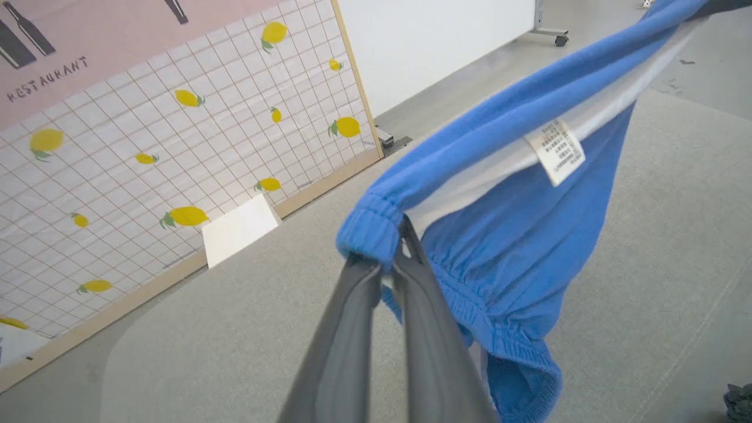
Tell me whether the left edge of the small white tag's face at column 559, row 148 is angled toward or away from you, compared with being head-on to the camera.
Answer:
toward me
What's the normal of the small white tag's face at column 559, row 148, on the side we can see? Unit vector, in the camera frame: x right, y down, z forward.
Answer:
x=0.25, y=0.02, z=-0.97
